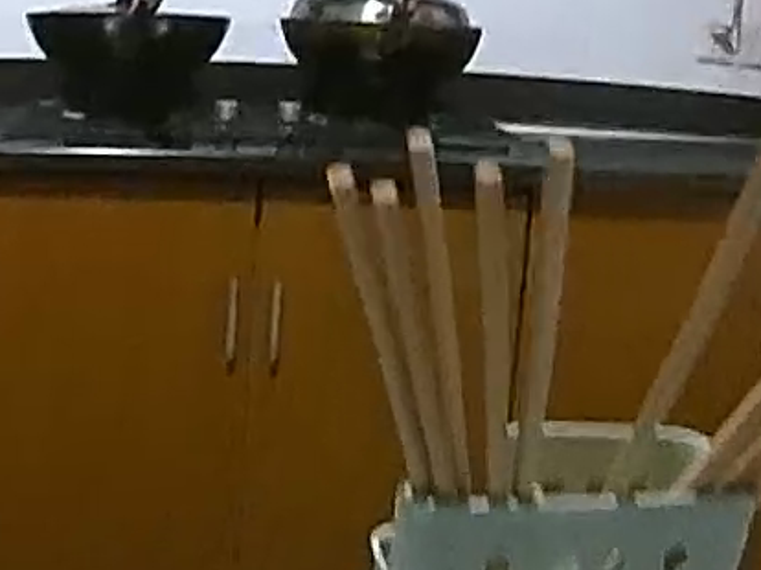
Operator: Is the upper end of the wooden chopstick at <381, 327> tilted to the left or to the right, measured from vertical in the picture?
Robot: Left.
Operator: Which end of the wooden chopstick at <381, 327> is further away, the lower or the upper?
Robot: Lower.
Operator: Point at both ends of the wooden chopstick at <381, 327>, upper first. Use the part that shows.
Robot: <336, 161> and <422, 493>
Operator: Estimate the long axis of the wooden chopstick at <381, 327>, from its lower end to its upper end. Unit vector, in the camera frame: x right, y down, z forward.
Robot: x=-0.20, y=-0.78, z=-0.60
